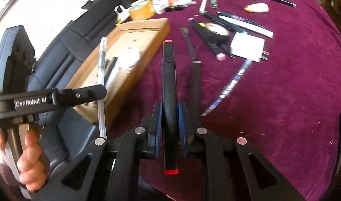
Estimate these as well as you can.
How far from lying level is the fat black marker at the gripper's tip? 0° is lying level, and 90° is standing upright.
10 degrees
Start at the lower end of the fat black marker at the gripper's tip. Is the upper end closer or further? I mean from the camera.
further
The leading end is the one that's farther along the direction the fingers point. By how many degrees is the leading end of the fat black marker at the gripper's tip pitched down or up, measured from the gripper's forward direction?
up by 45 degrees
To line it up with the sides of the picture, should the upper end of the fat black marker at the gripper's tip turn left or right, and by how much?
turn it right by 2 degrees
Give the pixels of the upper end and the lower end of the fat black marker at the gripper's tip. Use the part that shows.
167,40 and 171,174
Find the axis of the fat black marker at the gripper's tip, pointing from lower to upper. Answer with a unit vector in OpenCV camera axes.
[-0.03, -0.96, 0.29]
